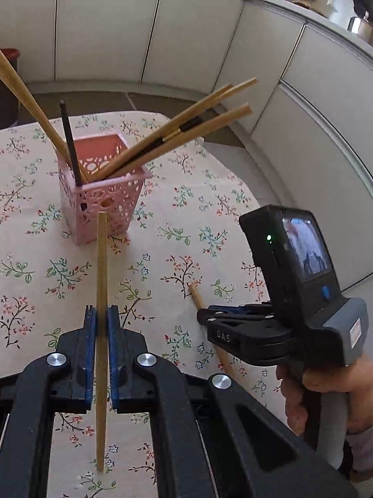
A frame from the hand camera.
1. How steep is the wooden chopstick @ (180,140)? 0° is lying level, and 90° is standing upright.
53 degrees.
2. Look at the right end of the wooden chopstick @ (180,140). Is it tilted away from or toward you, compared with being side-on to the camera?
Toward.
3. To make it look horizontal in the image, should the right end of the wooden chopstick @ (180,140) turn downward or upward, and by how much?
Turn it down by 26 degrees.
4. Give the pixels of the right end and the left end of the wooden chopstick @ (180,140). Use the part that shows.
(251,108) and (110,177)
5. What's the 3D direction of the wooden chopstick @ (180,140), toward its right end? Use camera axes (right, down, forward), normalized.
x=0.86, y=-0.18, z=-0.48
